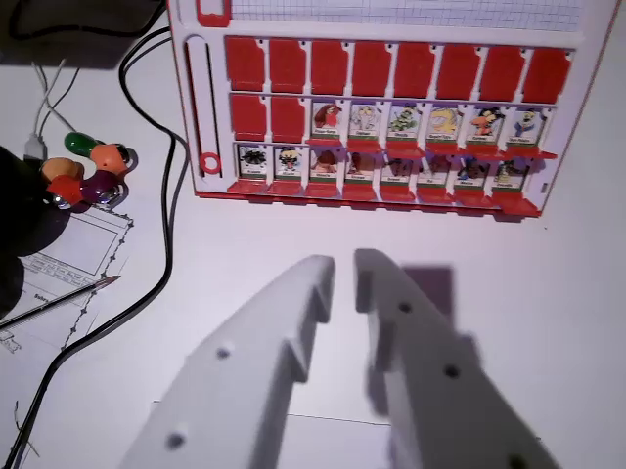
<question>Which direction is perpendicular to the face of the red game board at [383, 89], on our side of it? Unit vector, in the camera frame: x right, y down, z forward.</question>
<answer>(-0.08, 0.53, -0.84)</answer>
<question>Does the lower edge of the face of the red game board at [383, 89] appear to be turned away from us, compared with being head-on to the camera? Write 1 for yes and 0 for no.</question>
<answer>1</answer>
